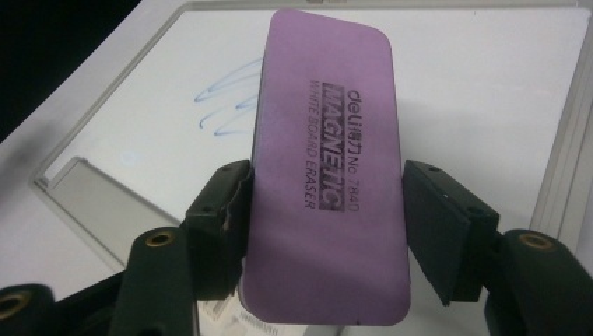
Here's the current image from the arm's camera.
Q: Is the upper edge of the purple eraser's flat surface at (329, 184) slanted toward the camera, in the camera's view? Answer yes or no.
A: no
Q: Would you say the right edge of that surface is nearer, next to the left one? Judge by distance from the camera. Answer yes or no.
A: no
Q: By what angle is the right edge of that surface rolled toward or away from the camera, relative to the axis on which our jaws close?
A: away by 7°
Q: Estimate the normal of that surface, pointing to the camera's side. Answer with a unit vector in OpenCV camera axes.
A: x=0.13, y=-0.33, z=-0.94
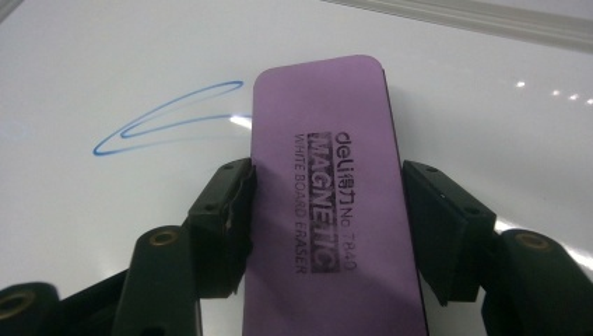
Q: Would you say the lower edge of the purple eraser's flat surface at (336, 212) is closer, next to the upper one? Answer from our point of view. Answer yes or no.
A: yes
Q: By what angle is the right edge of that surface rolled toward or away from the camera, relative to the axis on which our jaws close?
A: toward by 10°
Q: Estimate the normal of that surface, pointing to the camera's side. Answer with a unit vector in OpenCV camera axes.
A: x=-0.17, y=-0.34, z=-0.93
